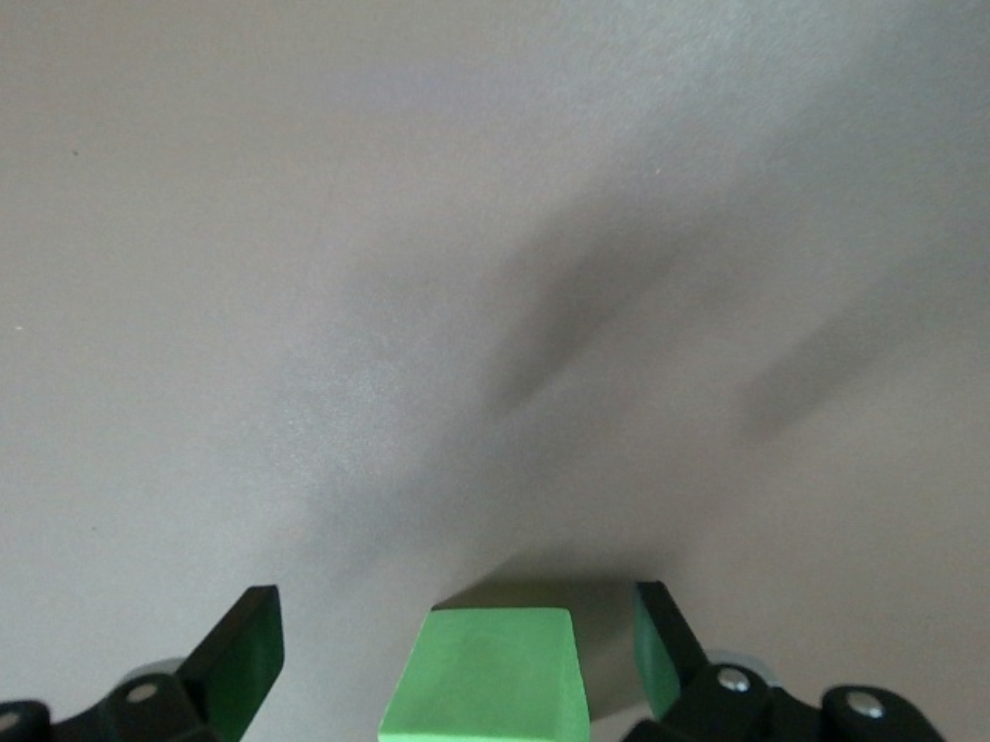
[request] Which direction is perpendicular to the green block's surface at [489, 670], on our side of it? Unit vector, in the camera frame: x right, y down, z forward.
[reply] [-0.18, -0.93, -0.31]
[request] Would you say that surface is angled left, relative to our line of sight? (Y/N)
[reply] Y
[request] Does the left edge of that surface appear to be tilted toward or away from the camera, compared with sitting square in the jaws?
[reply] away
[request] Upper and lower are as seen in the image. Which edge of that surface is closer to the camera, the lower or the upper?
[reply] lower
